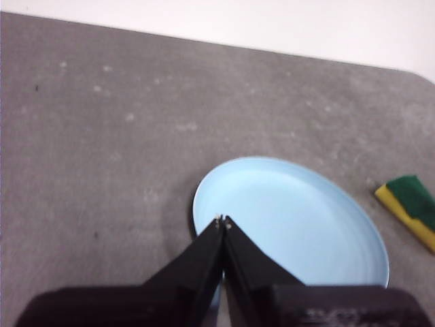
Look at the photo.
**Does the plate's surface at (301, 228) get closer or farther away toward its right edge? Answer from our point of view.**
Farther away.

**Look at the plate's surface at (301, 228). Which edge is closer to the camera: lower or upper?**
Lower.

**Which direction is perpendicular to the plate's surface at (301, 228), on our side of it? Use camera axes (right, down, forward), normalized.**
[0.22, -0.74, -0.64]

